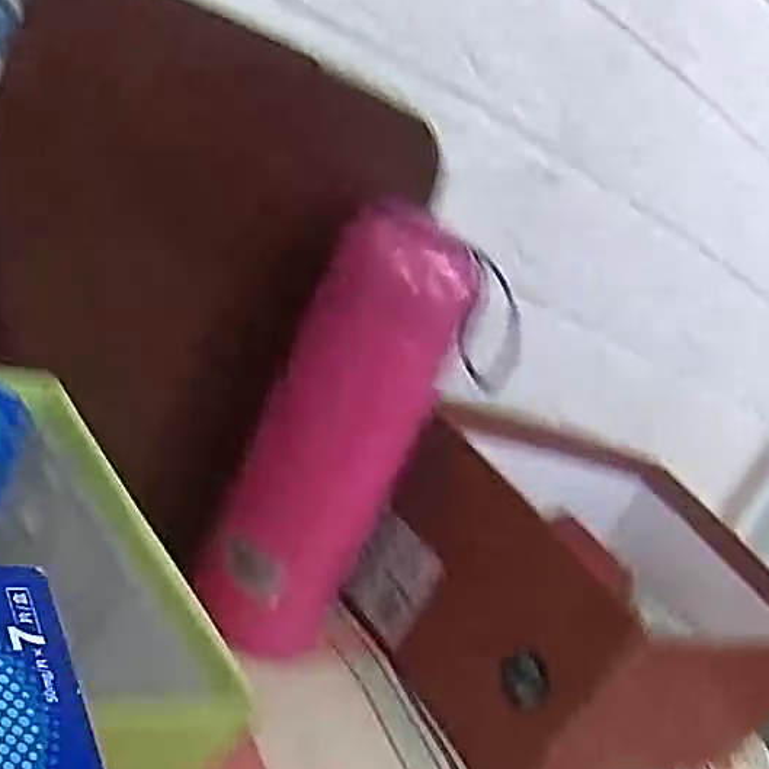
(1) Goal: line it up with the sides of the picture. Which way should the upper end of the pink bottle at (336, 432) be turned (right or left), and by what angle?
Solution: turn it left by 24°
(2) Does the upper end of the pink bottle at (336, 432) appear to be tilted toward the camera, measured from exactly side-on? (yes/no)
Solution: yes
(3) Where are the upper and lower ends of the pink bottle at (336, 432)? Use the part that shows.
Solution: (428, 213) and (235, 647)
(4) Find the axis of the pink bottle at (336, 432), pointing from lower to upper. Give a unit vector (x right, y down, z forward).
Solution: x=0.41, y=-0.88, z=-0.22
